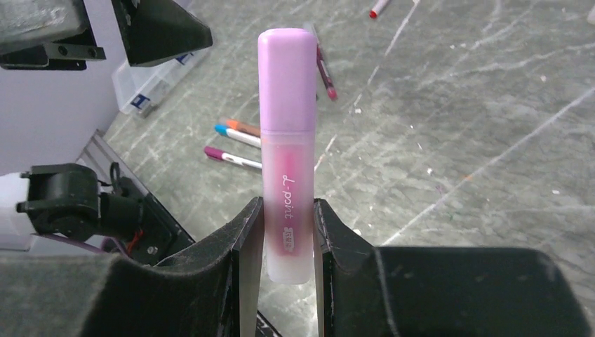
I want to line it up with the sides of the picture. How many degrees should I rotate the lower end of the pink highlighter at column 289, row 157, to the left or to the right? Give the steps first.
Ends: lower column 291, row 284; upper column 286, row 28
Result: Turn it 1 degree to the left

